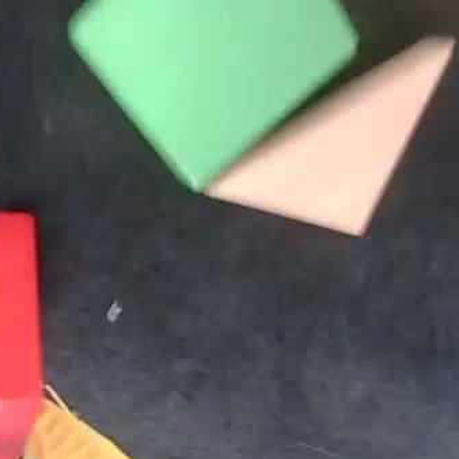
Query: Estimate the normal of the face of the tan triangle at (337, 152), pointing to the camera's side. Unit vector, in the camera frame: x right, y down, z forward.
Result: (0.44, 0.31, -0.85)
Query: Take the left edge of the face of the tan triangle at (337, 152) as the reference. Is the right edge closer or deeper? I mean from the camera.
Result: deeper
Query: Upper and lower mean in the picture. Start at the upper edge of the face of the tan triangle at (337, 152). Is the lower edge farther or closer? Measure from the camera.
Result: farther
